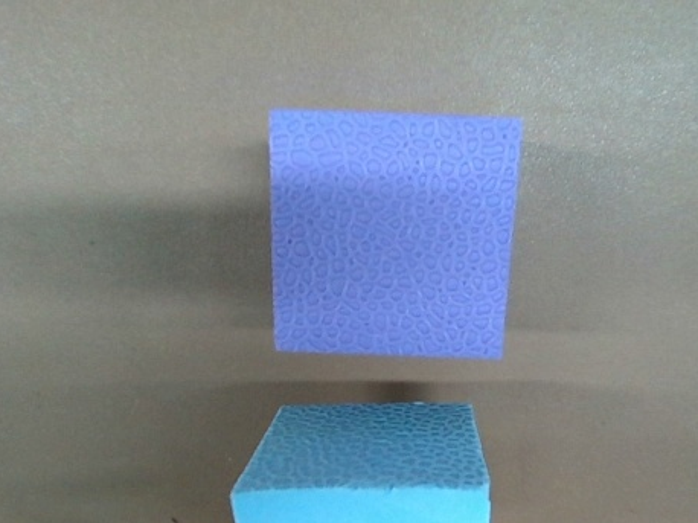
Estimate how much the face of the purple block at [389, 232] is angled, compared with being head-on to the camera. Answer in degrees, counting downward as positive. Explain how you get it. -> Normal (right, down, forward): (-0.11, 0.15, -0.98)
Result: 6
